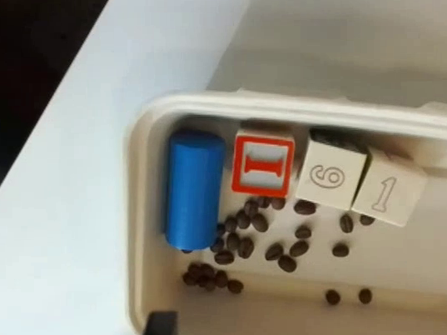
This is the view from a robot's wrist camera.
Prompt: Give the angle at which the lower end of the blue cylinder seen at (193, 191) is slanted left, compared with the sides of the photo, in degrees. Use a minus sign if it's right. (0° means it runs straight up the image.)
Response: 3

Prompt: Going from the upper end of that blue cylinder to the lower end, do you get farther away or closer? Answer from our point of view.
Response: farther away

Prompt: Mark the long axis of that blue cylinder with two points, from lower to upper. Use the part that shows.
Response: (190, 252) and (196, 129)

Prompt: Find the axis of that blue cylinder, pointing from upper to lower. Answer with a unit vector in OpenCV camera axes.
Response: (-0.07, 0.94, 0.32)

